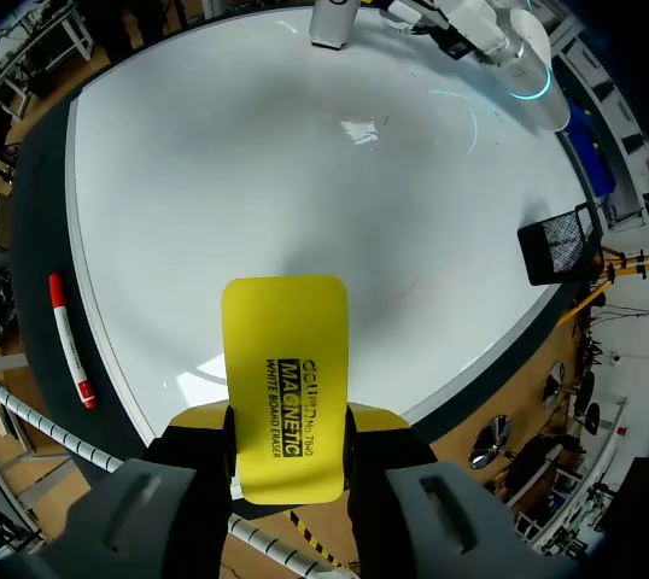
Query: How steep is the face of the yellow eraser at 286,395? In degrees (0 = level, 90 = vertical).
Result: 2°
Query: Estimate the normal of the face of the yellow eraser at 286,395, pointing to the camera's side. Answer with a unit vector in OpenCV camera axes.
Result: (0.14, -0.07, -0.99)
